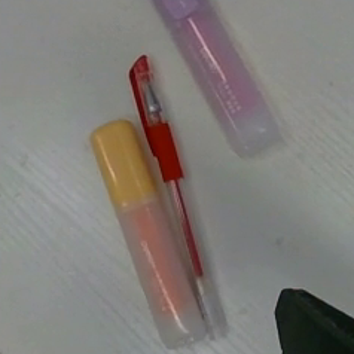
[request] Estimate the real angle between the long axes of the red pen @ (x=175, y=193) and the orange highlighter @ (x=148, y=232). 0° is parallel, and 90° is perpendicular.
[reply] 3°
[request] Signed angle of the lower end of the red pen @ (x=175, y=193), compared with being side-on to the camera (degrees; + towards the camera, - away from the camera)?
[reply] 4
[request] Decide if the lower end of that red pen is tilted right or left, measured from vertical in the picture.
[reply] Right
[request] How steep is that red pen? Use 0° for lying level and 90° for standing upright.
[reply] 2°
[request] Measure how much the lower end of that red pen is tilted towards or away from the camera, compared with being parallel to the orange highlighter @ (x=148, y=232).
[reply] Towards the camera by 1°
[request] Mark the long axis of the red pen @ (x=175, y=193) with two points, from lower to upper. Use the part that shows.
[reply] (x=215, y=328) and (x=135, y=58)
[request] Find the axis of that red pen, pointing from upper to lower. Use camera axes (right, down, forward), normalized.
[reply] (0.29, 0.95, -0.09)
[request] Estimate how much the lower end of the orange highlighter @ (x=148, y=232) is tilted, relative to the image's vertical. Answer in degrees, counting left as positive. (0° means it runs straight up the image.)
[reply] -20
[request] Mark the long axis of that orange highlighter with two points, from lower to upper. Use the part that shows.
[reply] (x=188, y=343) and (x=109, y=123)
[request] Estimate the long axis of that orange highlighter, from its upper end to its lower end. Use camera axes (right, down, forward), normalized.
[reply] (0.34, 0.94, -0.07)
